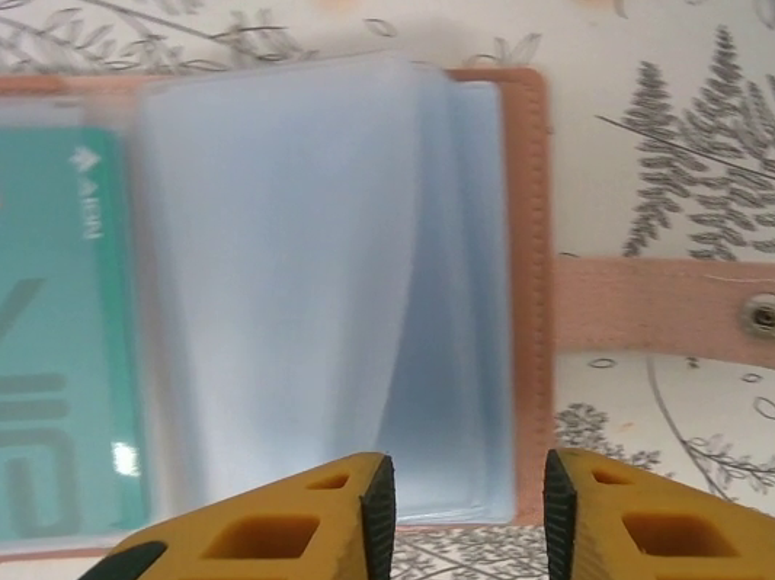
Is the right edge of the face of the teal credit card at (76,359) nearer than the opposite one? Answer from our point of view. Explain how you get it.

Normal (right, down, forward): (-0.12, 0.14, -0.98)
Result: yes

